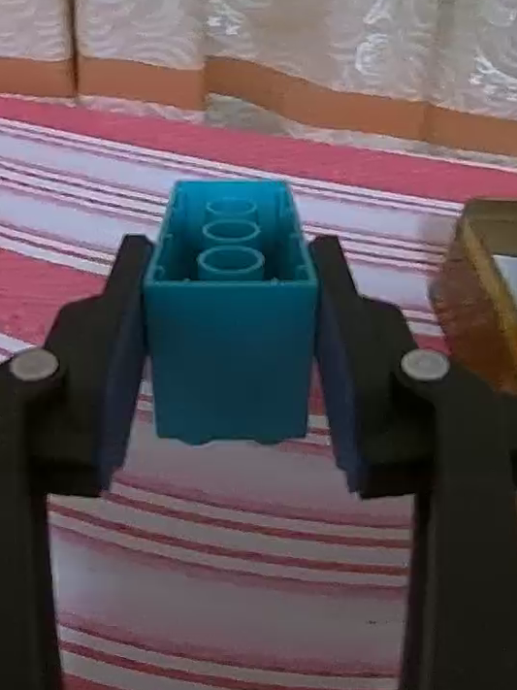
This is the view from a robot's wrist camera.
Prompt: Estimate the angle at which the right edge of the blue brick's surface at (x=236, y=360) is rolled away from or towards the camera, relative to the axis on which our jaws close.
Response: Towards the camera by 1 degree

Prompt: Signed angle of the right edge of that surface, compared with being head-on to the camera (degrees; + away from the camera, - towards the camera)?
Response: 0

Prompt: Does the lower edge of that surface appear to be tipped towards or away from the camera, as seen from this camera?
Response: Away from the camera

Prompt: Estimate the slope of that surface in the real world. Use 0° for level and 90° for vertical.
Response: 78 degrees

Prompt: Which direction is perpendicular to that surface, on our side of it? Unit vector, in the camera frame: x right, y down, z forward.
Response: [0.04, 0.60, -0.80]

